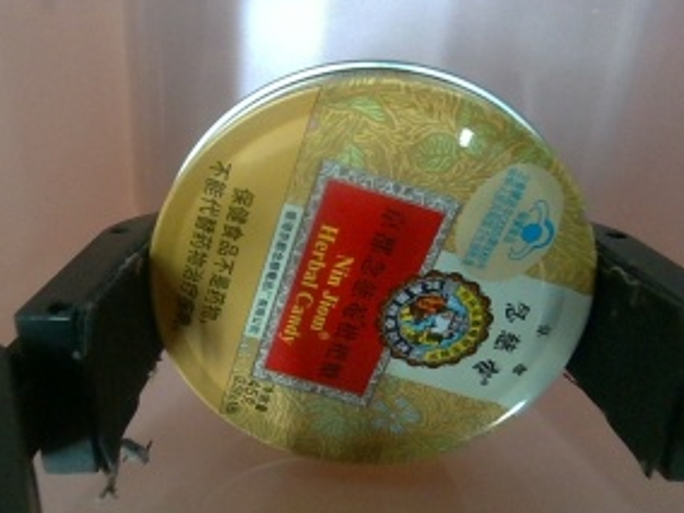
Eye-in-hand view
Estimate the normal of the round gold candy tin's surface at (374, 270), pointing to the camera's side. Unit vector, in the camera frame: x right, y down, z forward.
(0.04, 0.38, -0.92)

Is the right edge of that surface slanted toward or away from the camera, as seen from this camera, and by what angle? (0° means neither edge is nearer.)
away from the camera by 6 deg

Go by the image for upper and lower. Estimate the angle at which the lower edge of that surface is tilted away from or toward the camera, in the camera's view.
away from the camera by 24 deg

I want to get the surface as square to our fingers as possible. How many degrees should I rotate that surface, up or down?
turn it up by 2 deg

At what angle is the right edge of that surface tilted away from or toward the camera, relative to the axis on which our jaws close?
toward the camera by 2 deg

